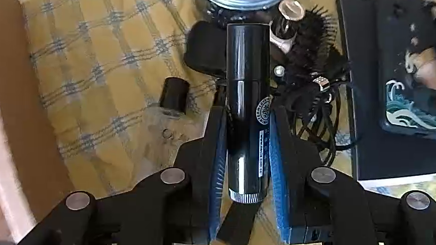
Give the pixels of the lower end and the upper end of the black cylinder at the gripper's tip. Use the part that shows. (247, 203) and (248, 23)
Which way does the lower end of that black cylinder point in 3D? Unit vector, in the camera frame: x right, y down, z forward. x=0.01, y=0.97, z=0.23
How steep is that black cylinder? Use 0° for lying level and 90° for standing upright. 29°.
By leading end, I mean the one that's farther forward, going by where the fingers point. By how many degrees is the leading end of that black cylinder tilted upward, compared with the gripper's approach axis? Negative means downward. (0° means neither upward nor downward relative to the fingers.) 73
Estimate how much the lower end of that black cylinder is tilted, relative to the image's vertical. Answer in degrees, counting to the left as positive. 0
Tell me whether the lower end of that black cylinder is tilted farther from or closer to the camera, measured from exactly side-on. Farther.
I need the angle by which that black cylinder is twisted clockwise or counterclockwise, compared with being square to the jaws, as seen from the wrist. 0°.
